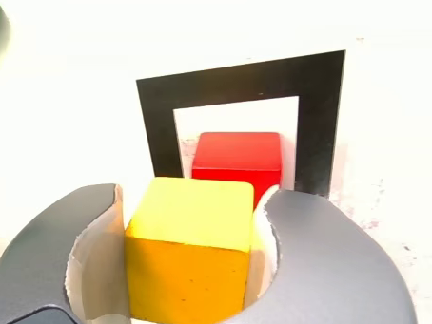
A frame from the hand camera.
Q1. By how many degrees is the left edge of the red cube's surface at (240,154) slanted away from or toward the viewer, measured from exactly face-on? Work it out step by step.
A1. Normal (right, down, forward): x=-0.01, y=-0.89, z=-0.46
Result: 3° toward

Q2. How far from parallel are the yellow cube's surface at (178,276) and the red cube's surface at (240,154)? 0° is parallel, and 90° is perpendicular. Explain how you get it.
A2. Normal (right, down, forward): x=-0.08, y=0.32, z=-0.95
Other normal: x=-0.01, y=-0.89, z=-0.46
Result: 81°

